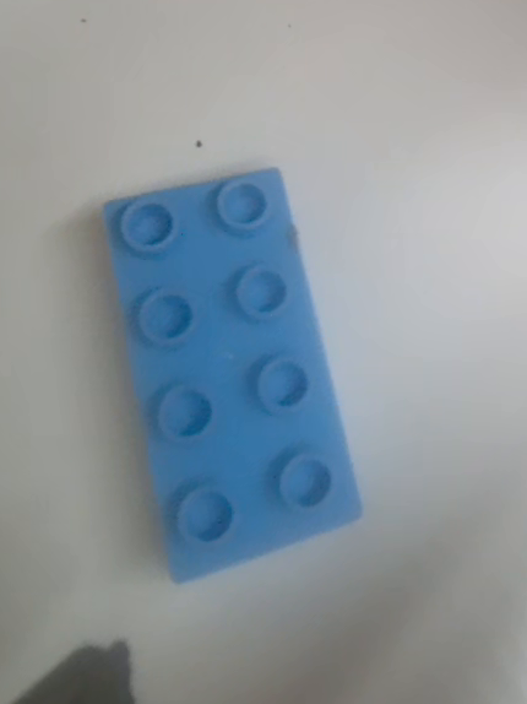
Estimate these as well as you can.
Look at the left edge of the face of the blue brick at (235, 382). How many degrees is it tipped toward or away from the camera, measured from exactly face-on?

away from the camera by 3°

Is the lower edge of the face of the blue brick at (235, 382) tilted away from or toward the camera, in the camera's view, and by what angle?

toward the camera by 11°

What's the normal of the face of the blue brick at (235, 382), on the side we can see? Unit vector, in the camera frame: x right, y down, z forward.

[-0.02, -0.22, -0.98]

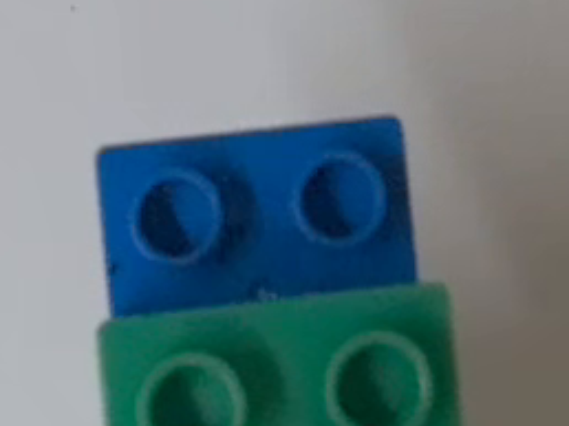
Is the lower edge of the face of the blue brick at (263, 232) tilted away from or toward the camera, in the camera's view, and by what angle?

toward the camera by 4°

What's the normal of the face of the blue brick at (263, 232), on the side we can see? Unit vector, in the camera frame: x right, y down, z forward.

[0.07, -0.08, -0.99]

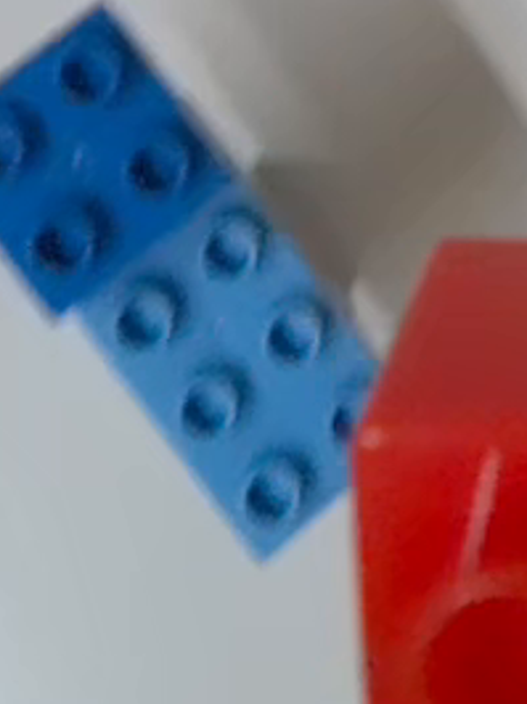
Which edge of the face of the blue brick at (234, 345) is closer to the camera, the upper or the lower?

the upper edge

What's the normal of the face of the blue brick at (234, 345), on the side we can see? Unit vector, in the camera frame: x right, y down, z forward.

[0.02, 0.28, -0.96]

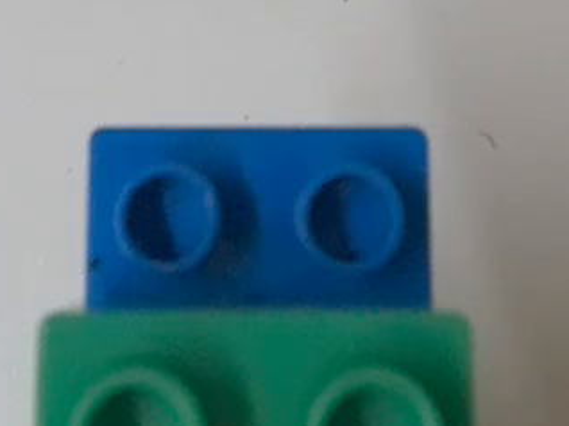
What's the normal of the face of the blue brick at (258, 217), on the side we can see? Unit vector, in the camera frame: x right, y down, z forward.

[0.03, 0.04, -1.00]

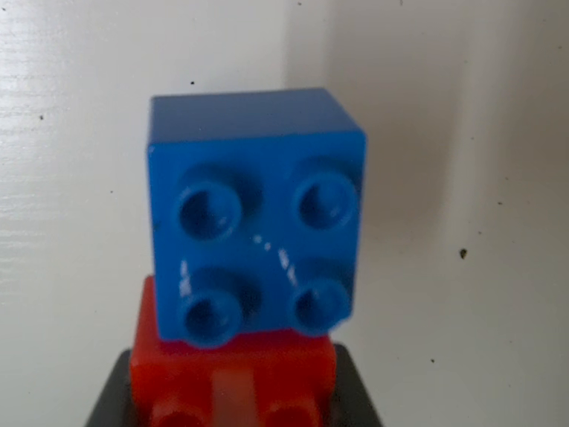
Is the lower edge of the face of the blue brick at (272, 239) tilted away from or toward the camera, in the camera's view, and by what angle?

away from the camera by 24°

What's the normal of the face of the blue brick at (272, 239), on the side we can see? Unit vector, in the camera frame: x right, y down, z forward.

[0.19, 0.36, -0.92]

